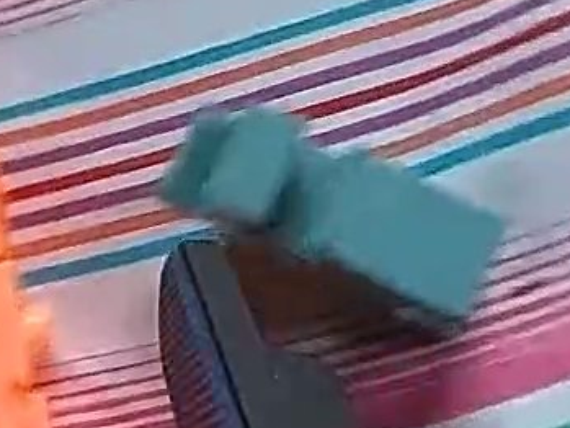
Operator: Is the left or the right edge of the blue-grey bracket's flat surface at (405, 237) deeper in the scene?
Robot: the right edge
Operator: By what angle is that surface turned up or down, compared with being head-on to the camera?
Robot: up by 5°
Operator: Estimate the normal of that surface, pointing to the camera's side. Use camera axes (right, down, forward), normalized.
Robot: x=0.17, y=-0.11, z=-0.98
